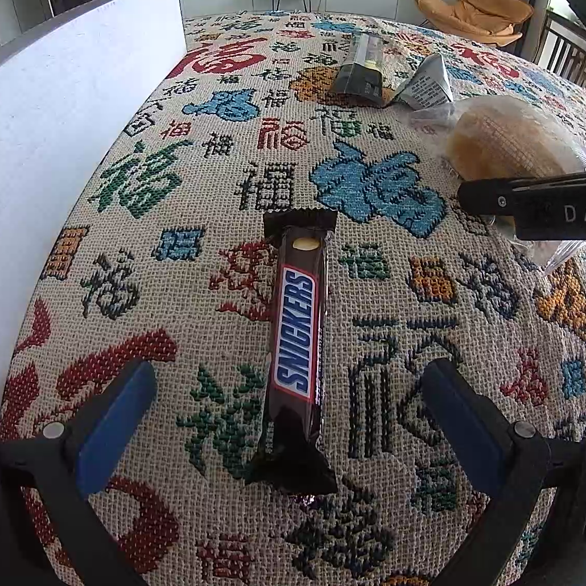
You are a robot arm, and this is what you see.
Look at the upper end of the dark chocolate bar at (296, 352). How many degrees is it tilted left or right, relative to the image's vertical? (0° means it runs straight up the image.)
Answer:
4 degrees right.
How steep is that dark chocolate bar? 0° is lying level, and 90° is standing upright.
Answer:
1 degree.
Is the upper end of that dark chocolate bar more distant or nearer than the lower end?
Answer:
More distant.
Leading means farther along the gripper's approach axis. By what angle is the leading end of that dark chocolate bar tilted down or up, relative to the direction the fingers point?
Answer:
43 degrees up.
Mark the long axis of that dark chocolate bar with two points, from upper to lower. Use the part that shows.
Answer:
(304, 208) and (285, 493)
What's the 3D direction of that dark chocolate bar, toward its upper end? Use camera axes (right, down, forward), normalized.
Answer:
x=0.07, y=-0.88, z=0.46
